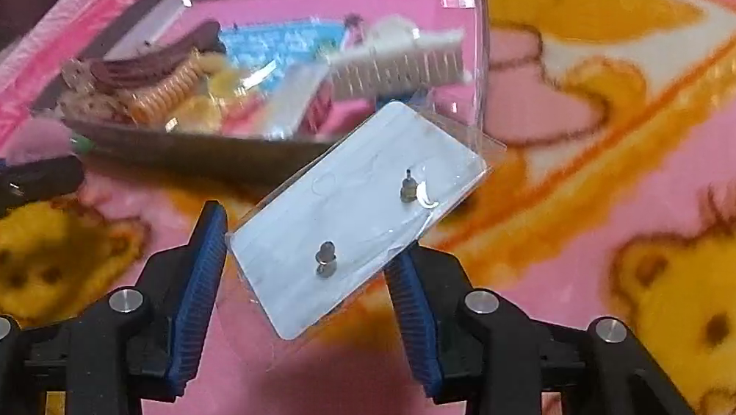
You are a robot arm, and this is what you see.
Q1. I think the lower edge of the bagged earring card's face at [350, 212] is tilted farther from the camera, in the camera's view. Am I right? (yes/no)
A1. No.

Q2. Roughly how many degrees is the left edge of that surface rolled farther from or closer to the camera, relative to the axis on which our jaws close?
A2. 22 deg farther.

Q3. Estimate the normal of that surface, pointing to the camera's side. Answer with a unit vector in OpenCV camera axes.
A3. [-0.26, -0.49, -0.83]

